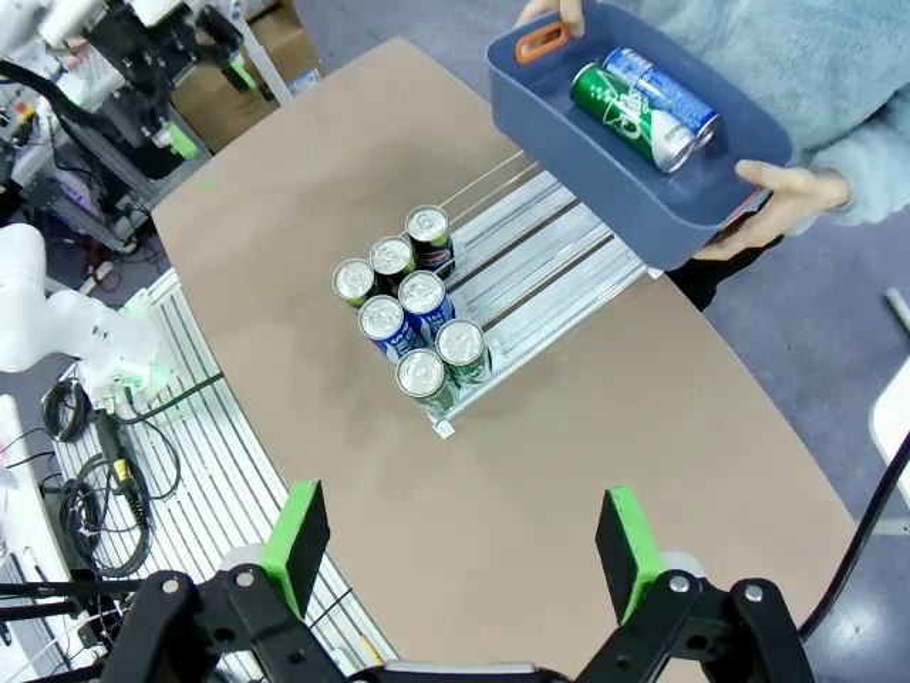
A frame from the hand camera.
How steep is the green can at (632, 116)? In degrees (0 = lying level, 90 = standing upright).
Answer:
1 degree
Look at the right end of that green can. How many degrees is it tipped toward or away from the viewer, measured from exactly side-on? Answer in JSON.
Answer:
{"direction": "toward", "degrees": 19}
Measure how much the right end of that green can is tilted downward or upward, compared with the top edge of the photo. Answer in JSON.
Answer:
{"direction": "down", "degrees": 37}
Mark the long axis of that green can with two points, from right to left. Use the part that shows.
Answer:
(687, 159) and (576, 76)
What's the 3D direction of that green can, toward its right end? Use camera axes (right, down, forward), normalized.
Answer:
[0.65, 0.71, -0.29]
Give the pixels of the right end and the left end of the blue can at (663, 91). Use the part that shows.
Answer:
(716, 130) and (608, 54)
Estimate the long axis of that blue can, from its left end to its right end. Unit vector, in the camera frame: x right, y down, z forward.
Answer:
[0.66, 0.69, -0.30]
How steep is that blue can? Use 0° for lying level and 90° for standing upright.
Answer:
0 degrees
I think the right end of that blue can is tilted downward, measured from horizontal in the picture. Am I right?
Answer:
yep
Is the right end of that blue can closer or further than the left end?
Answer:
closer
